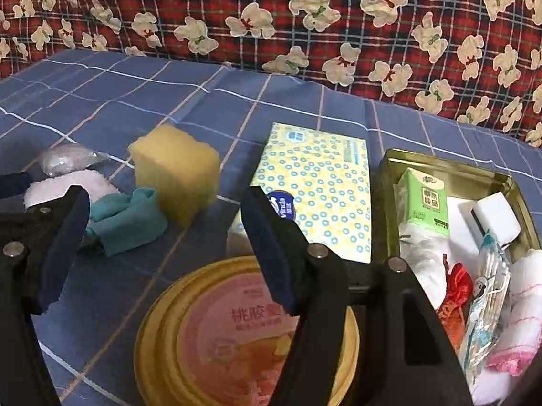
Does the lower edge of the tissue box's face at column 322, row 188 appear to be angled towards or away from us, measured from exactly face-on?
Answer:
Towards.
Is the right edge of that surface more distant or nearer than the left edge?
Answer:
More distant.
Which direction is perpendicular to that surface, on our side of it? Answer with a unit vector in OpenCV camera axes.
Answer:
x=0.16, y=-0.65, z=-0.74
